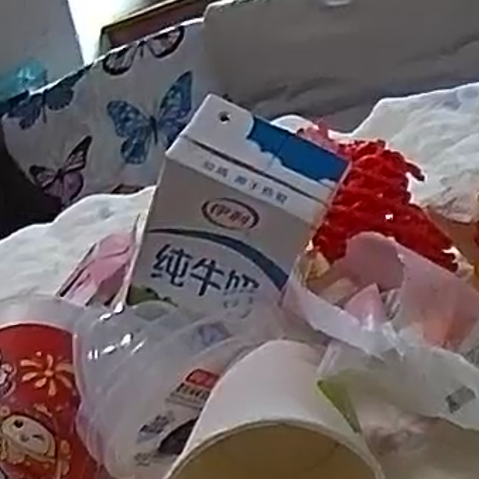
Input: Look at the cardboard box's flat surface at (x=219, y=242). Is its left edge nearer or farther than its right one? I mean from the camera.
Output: farther
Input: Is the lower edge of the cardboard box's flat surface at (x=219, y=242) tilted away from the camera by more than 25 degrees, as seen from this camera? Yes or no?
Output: yes
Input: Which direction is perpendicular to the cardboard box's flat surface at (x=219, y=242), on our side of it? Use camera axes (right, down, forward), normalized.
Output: [-0.33, 0.67, -0.66]
